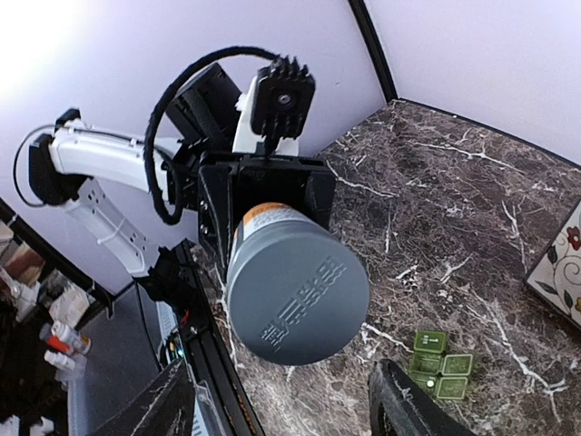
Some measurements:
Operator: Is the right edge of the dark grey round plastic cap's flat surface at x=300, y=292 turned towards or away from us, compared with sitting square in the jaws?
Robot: Away.
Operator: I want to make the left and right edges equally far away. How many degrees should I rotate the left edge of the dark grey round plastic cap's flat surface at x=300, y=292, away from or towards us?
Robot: Turn it 12 deg away from us.
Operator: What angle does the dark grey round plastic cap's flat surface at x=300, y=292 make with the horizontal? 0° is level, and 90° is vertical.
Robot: 63 deg.
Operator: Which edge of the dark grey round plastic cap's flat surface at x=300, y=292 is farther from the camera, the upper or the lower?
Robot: Lower.
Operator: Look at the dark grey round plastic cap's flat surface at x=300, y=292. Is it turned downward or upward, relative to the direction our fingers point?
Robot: Up.
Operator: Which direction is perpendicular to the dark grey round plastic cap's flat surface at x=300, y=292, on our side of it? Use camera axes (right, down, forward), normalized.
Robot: (0.17, 0.14, -0.98)
